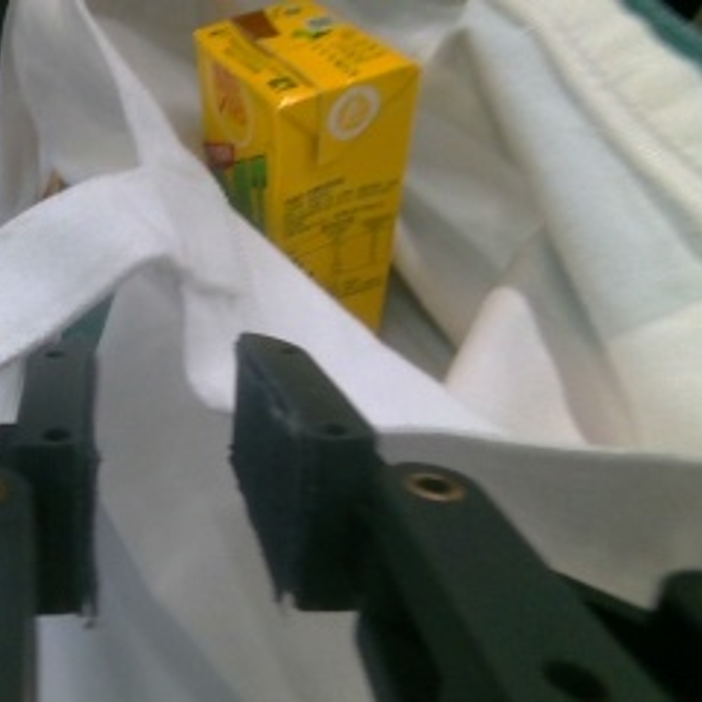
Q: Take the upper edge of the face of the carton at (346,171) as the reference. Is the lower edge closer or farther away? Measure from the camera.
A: farther away
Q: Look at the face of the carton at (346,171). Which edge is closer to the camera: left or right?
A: the left edge
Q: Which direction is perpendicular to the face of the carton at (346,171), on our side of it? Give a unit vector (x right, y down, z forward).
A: [0.50, 0.66, -0.56]
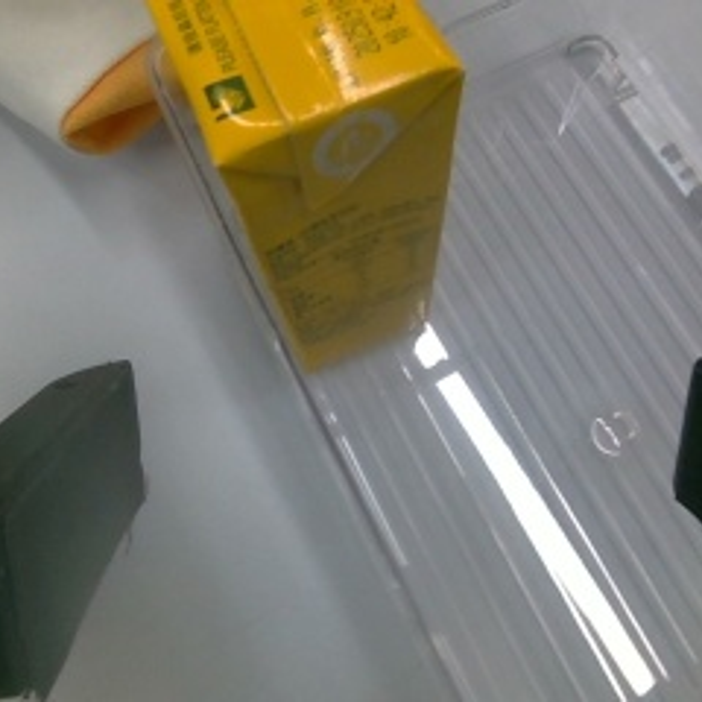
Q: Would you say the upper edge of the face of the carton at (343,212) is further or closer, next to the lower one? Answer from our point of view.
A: closer
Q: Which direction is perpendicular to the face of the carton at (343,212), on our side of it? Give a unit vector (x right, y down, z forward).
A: [0.40, 0.87, -0.30]
